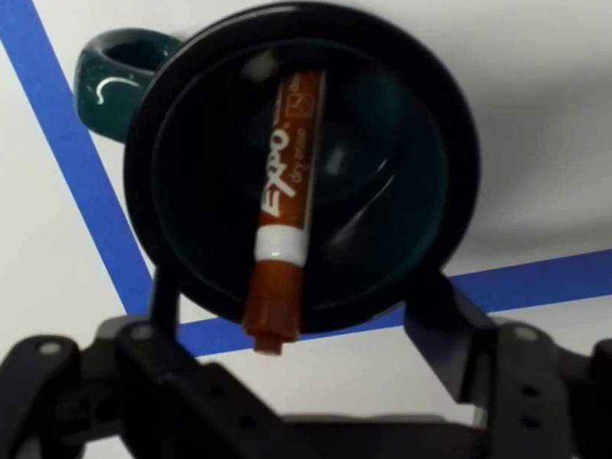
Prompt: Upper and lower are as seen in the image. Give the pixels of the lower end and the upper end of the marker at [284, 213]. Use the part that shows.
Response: [266, 354] and [303, 68]

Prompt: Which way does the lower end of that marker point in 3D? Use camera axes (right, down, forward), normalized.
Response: (-0.10, 0.93, -0.36)

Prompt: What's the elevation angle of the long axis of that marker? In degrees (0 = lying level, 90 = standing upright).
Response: 48 degrees.

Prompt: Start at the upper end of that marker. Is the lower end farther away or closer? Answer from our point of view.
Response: Closer.

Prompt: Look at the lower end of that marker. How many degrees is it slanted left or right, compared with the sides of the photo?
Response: Left by 7 degrees.

